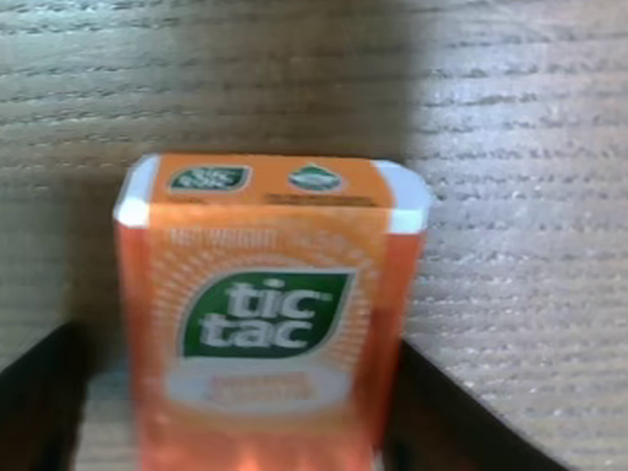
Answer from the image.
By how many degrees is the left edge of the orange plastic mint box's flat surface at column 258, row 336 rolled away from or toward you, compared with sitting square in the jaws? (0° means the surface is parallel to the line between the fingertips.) 3 degrees toward
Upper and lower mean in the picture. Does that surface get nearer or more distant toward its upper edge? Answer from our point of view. nearer
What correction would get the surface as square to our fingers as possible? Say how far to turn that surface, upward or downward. turn it 4 degrees down
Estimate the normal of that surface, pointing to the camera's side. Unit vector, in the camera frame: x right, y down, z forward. x=0.13, y=0.51, z=-0.85
